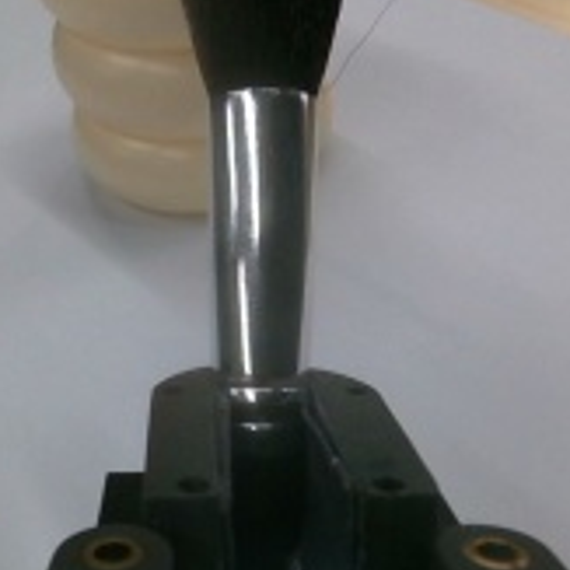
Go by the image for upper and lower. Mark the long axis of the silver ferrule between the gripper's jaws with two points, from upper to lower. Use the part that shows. 264,88 and 263,386
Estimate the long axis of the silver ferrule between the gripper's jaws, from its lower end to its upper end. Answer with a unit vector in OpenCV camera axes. (0.00, -1.00, -0.09)
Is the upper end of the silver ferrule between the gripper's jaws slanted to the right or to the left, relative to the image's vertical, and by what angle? 0 deg
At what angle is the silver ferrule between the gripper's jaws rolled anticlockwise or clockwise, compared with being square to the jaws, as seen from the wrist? 1 deg anticlockwise
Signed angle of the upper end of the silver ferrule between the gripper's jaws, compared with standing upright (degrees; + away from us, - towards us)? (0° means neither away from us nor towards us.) 37
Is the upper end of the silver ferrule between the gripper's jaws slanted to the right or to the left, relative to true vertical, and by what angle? 4 deg to the right
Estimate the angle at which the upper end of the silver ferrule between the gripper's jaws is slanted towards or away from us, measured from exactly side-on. 2 deg towards us
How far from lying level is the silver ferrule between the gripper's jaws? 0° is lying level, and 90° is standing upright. 53 deg
